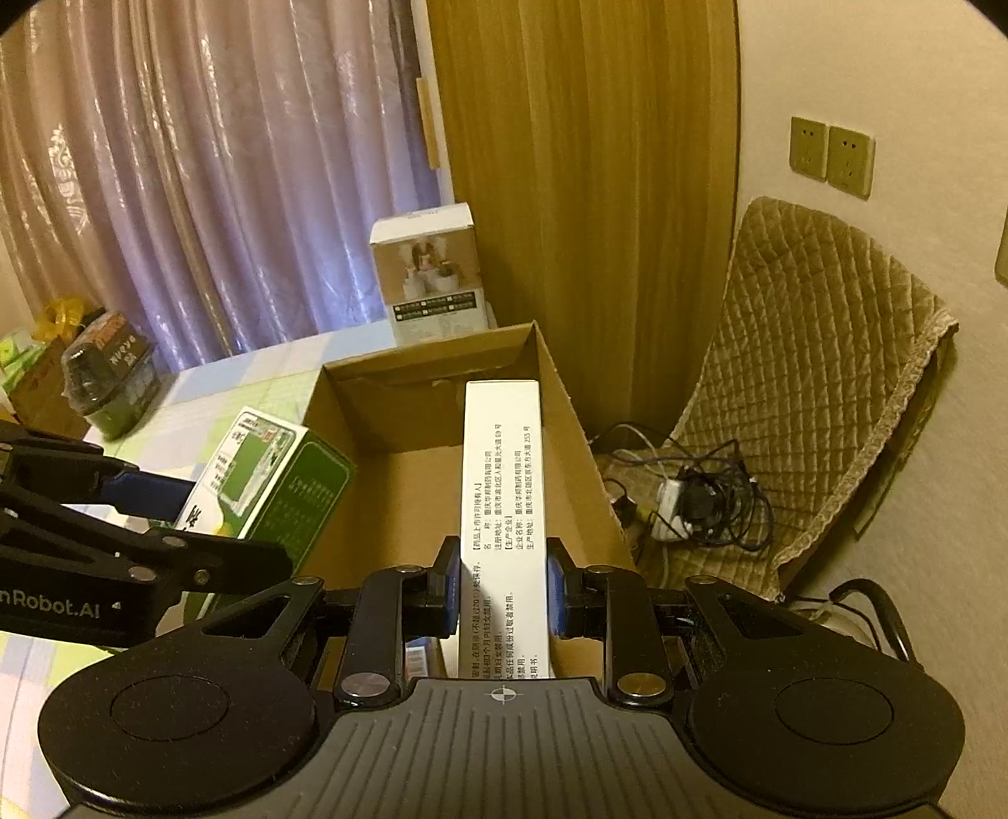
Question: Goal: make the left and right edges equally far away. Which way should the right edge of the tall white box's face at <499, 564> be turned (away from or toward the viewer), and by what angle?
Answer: Turn it away from the viewer by 1°.

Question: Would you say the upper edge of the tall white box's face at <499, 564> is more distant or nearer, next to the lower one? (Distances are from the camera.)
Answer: More distant.

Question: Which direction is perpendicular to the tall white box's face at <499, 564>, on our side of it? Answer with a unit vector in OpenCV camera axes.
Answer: x=-0.02, y=-0.51, z=-0.86

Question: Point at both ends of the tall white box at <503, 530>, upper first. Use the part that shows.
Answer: <503, 379> and <502, 680>

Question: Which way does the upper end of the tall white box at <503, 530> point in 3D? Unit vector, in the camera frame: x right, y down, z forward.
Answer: x=0.00, y=-0.86, z=0.52

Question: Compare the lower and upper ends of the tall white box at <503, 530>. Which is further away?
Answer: Upper.

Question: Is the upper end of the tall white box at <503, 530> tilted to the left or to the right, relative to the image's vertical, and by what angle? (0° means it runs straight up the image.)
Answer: 0°.

